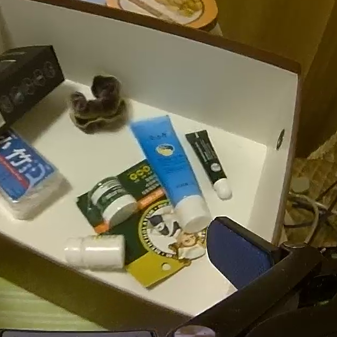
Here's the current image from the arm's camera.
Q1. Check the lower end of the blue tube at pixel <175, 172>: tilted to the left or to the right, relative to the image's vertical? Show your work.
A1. Ends: lower <201, 230>; upper <147, 114>
Result: right

